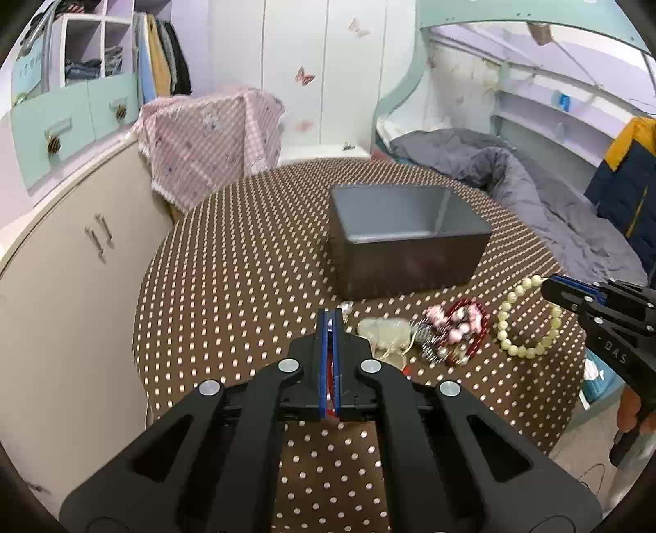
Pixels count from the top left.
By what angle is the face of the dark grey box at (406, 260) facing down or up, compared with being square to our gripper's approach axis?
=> Down by 24°.
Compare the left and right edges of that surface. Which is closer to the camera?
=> Left.
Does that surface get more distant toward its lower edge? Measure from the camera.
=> Yes.
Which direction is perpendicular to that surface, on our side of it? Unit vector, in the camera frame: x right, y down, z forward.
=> [0.15, 0.66, -0.74]
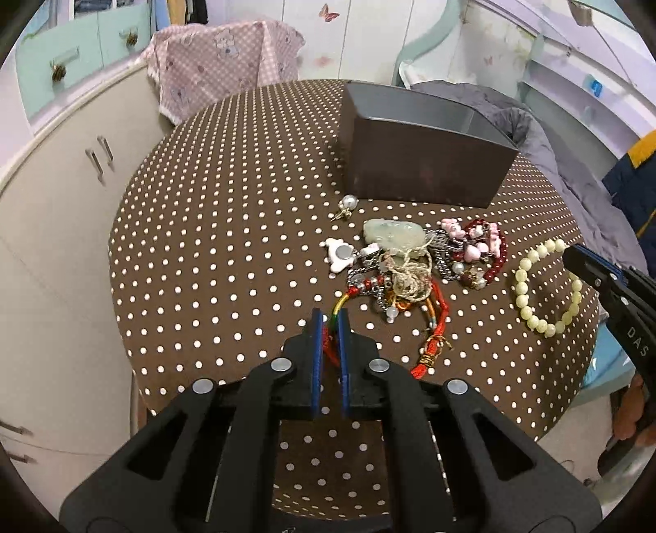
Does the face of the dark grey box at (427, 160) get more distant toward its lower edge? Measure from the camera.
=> Yes.
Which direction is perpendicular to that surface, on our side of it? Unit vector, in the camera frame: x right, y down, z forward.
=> [0.05, 0.82, -0.56]
